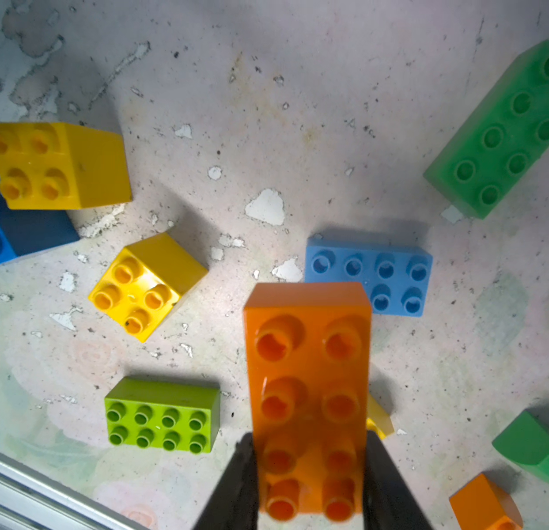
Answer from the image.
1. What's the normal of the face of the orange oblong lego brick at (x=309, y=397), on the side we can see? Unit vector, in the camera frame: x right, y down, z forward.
[-0.07, 0.23, -0.97]
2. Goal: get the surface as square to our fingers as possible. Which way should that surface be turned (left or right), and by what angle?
Turn it left by 2 deg.
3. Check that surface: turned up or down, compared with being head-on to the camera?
Down.
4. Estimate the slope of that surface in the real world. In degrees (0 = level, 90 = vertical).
3 deg.
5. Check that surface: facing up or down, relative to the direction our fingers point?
Up.
